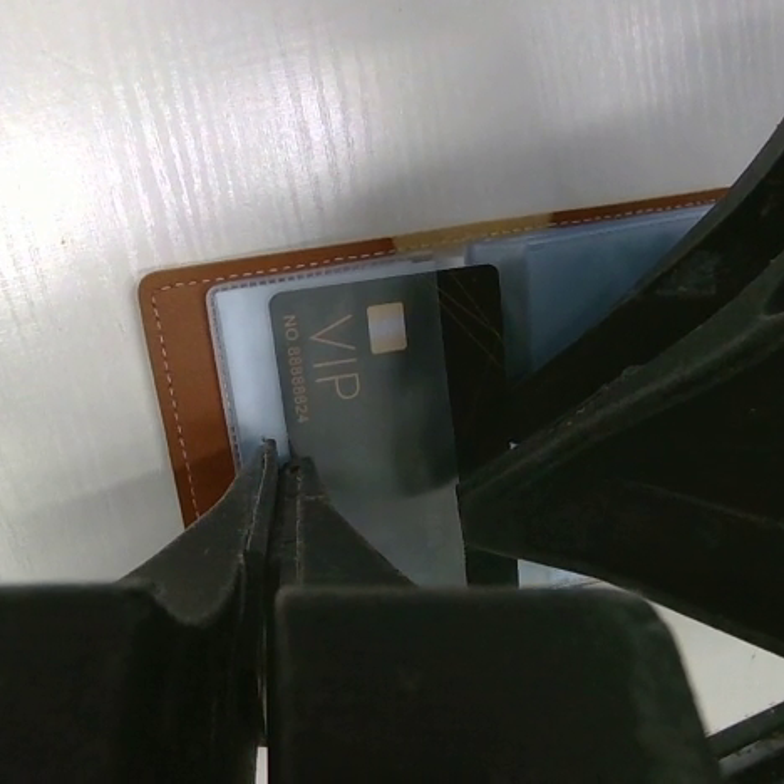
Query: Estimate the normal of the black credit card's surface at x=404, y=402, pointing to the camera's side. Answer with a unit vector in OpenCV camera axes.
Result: (0.27, 0.19, -0.94)
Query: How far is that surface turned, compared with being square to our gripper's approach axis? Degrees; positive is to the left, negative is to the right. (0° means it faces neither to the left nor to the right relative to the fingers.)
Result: -13
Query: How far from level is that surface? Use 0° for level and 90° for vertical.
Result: 5°
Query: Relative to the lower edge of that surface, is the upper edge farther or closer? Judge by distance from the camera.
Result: Closer
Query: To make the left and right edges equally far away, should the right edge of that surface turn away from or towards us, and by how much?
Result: Turn it 17° towards us
